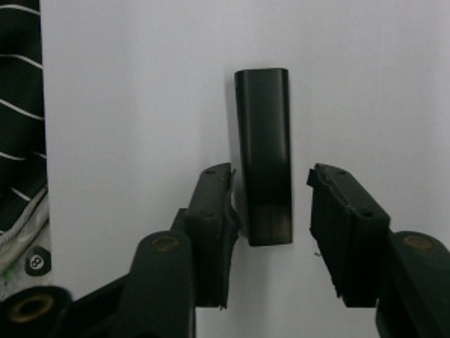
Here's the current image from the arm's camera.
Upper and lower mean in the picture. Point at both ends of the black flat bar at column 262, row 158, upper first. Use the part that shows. column 261, row 69 and column 263, row 245
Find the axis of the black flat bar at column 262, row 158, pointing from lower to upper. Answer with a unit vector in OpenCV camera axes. [-0.02, -0.99, -0.10]
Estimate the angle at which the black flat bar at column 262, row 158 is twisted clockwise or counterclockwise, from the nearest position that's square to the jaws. 1° counterclockwise
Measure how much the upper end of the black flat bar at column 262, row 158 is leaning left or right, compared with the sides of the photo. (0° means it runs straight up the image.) 1° left
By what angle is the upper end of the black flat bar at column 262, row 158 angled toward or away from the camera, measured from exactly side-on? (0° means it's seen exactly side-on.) 4° toward the camera
